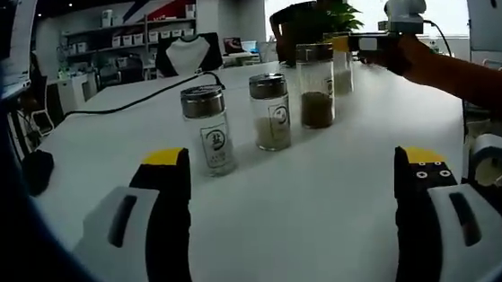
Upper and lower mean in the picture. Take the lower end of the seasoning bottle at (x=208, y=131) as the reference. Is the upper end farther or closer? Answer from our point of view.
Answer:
closer
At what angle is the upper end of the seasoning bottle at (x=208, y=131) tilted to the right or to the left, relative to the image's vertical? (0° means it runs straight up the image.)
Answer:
left by 13 deg
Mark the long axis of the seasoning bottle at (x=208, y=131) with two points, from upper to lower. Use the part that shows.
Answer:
(x=200, y=86) and (x=220, y=176)
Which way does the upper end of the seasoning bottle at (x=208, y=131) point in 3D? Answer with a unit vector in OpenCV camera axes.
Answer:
x=-0.14, y=-0.90, z=-0.42
